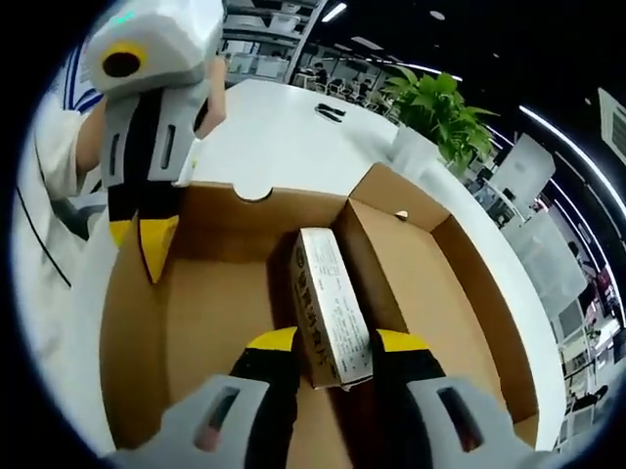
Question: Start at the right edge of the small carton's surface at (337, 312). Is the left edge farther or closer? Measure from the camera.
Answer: closer

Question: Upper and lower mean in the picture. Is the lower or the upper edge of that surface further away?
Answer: upper

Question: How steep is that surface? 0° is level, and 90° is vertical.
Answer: 3 degrees

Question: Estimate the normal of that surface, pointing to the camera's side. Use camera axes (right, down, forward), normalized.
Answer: (0.27, -0.66, -0.70)

